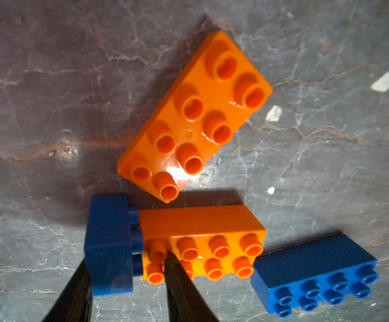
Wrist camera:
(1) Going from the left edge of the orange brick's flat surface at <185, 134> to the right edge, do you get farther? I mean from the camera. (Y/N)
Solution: Y
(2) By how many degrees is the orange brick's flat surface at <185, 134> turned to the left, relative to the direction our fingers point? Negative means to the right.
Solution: -2
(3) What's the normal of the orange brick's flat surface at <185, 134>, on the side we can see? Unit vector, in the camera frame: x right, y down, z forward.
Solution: (0.34, 0.43, -0.84)
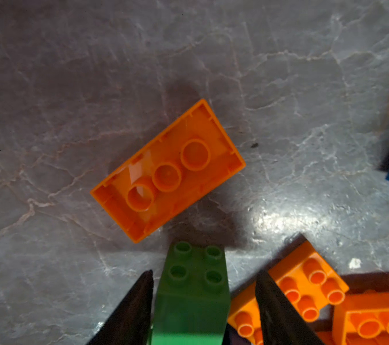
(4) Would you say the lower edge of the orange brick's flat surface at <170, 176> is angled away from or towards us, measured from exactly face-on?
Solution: Away.
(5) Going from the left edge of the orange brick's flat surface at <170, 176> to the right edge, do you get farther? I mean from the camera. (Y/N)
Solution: N
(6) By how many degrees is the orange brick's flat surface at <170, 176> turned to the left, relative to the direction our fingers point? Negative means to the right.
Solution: 3
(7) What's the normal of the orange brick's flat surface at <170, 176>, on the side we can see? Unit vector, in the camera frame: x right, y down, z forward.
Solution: (-0.09, 0.29, -0.95)
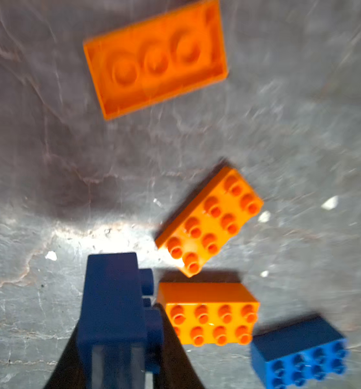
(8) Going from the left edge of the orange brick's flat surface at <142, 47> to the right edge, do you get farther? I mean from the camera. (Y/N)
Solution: Y
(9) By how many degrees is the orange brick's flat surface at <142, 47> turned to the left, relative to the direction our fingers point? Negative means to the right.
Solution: -7
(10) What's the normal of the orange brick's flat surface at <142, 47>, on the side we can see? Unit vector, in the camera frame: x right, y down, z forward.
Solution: (0.37, 0.34, -0.87)
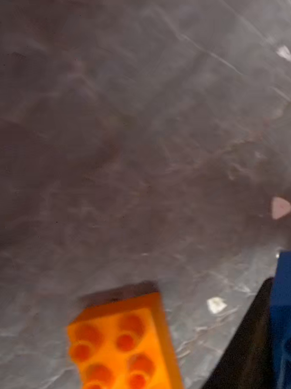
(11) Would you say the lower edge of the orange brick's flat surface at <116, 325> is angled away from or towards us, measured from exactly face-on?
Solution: Away.
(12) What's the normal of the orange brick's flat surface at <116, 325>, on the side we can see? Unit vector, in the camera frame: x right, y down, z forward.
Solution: (-0.45, 0.25, -0.86)
